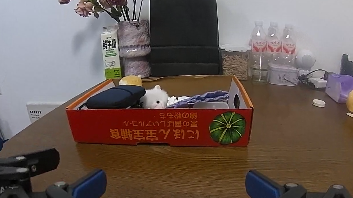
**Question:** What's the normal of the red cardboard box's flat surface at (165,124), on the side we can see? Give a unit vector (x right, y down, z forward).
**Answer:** x=-0.12, y=0.37, z=-0.92

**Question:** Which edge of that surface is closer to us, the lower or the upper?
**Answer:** The upper edge.

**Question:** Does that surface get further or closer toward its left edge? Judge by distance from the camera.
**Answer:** Further.

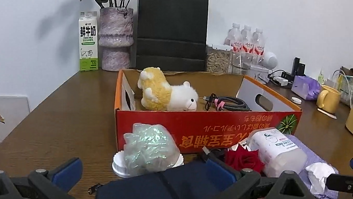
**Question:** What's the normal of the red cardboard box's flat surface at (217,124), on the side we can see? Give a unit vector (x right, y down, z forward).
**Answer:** x=0.22, y=0.41, z=-0.89

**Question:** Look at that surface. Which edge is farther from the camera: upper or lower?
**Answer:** The lower edge.

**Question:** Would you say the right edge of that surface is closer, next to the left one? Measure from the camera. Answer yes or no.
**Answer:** No.

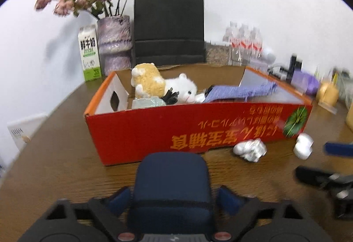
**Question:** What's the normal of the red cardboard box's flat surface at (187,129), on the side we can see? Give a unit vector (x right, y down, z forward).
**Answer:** x=0.21, y=0.53, z=-0.82

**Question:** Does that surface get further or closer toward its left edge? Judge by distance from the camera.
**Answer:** Closer.

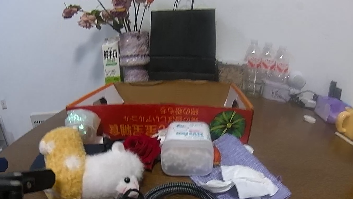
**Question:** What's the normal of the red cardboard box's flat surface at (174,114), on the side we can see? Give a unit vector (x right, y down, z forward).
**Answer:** x=-0.11, y=0.29, z=-0.95

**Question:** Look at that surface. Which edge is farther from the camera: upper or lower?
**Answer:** The lower edge.

